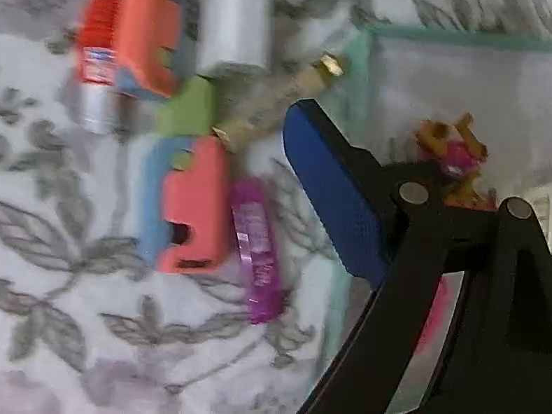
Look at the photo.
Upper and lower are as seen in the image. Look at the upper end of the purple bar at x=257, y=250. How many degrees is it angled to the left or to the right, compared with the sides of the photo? to the left by 10 degrees
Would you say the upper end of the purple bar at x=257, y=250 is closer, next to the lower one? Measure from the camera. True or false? true
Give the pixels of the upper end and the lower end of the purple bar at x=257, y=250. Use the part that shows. x=244, y=178 and x=268, y=322
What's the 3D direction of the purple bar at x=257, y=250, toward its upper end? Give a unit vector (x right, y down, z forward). [-0.21, -0.97, -0.10]
